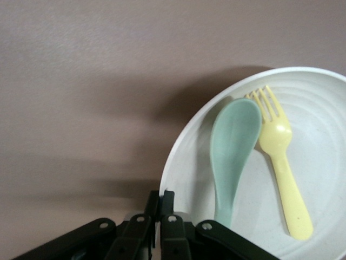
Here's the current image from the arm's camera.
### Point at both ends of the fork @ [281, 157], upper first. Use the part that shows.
[263, 86] and [300, 239]

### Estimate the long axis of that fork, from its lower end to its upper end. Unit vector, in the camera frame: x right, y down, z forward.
[-0.36, -0.89, -0.29]

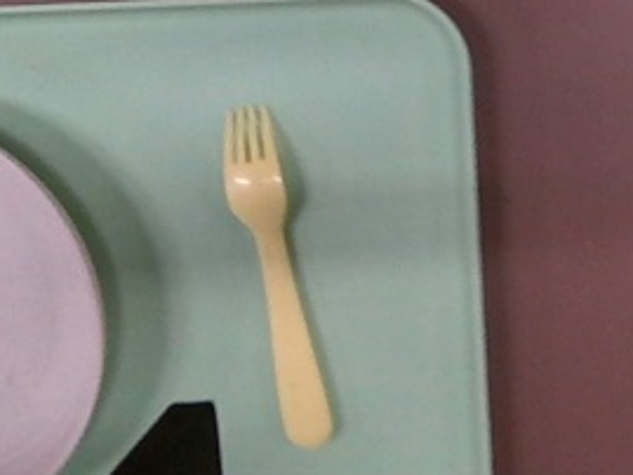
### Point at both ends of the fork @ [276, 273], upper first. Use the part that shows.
[241, 107] and [314, 446]

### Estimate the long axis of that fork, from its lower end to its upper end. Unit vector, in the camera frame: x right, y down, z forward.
[-0.21, -0.94, -0.27]

